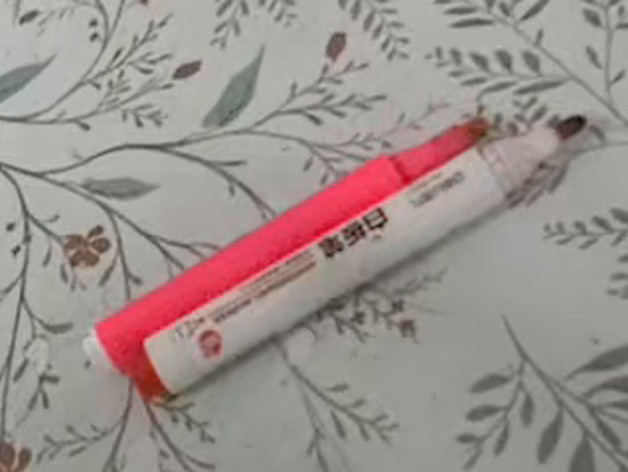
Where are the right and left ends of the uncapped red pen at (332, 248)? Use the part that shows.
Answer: (581, 109) and (109, 373)
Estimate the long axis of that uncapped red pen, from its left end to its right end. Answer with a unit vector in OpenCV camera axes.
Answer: x=0.87, y=-0.49, z=0.00
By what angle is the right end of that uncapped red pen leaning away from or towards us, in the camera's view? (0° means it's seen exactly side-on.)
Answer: 0°
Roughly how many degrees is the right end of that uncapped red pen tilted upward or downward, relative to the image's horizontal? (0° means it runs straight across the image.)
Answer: Up by 29°
